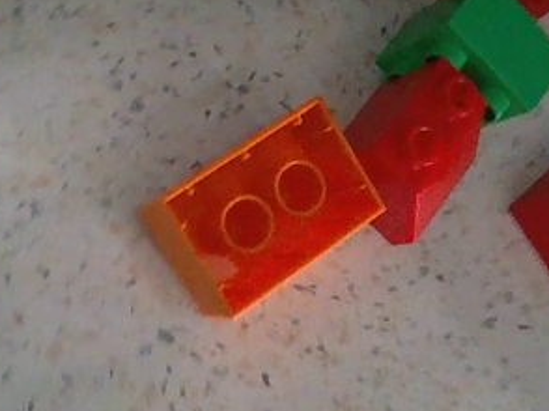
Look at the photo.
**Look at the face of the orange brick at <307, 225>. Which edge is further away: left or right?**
Right.

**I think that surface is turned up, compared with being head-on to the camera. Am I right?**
Yep.

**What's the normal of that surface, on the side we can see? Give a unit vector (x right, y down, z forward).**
x=0.38, y=-0.22, z=-0.90

